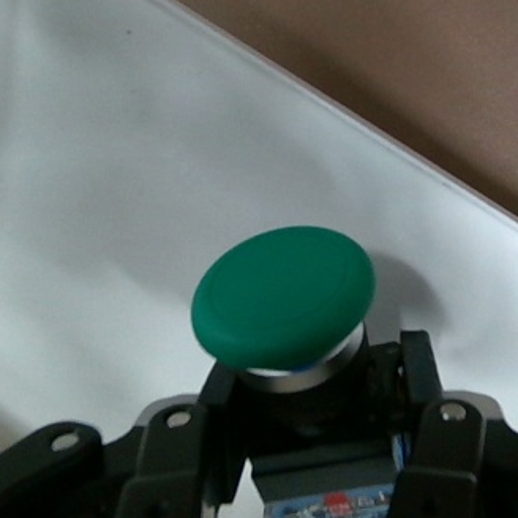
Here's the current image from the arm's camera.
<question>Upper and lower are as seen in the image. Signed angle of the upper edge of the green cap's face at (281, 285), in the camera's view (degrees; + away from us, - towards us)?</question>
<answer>42</answer>
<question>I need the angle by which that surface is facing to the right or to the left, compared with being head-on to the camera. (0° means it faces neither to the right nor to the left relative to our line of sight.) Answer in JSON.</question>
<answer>{"direction": "left", "degrees": 12}</answer>
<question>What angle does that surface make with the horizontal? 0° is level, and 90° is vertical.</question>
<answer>58 degrees</answer>
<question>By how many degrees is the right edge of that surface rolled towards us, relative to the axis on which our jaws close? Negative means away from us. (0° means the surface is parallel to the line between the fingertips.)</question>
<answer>4</answer>
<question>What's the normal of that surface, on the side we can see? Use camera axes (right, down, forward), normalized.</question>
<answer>(-0.18, -0.69, -0.70)</answer>
